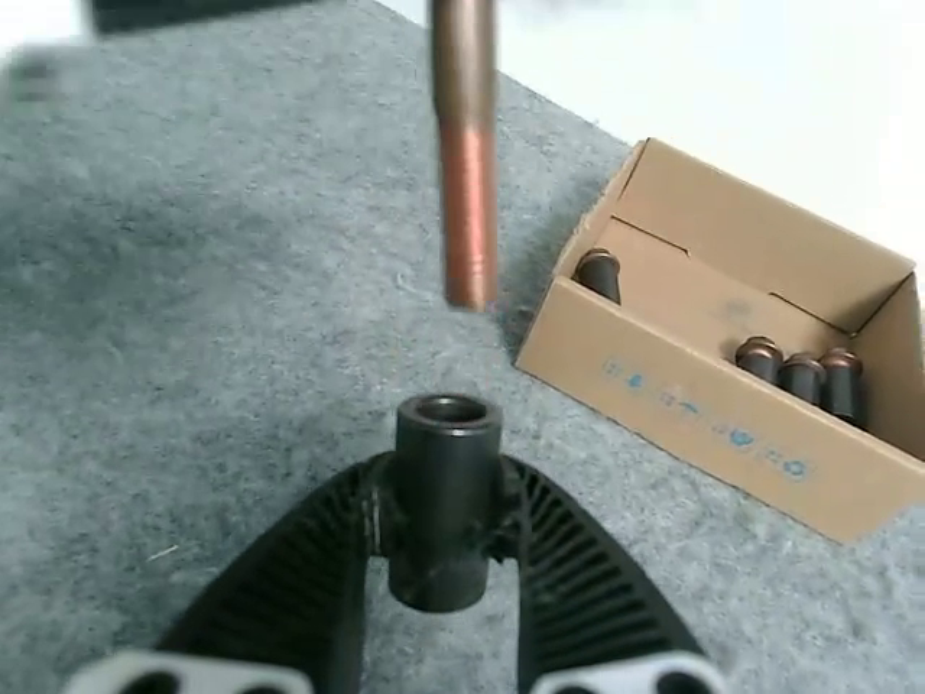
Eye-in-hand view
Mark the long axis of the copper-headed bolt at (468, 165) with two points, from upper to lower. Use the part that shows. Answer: (461, 0) and (474, 310)
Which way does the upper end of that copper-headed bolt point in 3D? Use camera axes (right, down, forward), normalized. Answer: (-0.04, -0.96, -0.28)
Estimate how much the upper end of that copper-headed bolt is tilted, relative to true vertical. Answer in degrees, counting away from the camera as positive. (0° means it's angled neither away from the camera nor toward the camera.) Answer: 29
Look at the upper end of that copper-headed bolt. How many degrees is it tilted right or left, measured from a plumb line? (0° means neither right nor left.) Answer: 21° left.
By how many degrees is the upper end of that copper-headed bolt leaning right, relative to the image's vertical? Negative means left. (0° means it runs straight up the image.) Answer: -2
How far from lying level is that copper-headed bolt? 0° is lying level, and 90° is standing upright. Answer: 56°.
